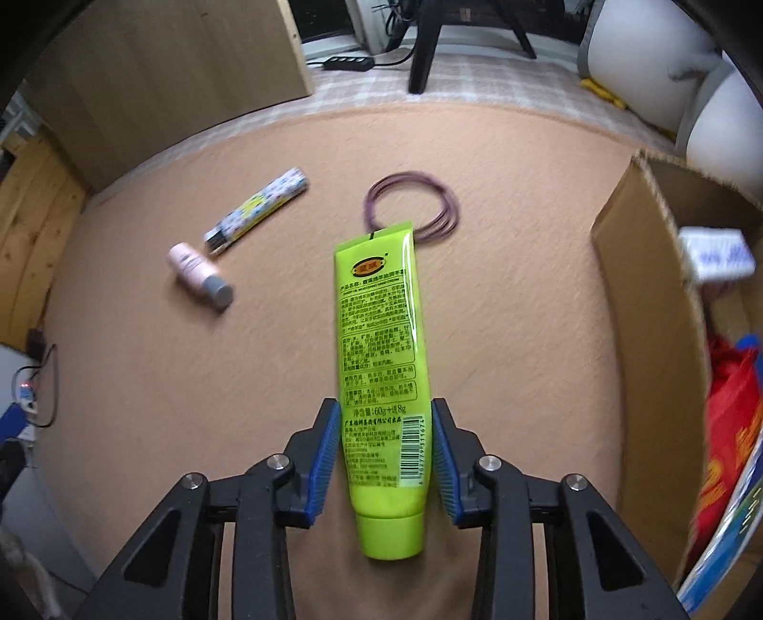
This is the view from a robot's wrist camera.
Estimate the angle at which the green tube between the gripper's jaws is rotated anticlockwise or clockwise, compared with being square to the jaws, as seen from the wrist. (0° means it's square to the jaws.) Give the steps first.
Ends: upper (x=375, y=223); lower (x=390, y=559)
Axis, lower to upper (right, down, forward): (-0.04, -0.93, 0.38)
Fingers: (0.00, -0.19, 0.98)
Result: Anticlockwise by 3 deg.
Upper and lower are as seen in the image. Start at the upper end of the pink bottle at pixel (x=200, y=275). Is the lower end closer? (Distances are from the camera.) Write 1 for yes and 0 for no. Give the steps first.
Ends: lower (x=229, y=304); upper (x=173, y=246)
Axis, upper to lower (right, down, forward): (0.80, 0.56, -0.23)
Result: 1
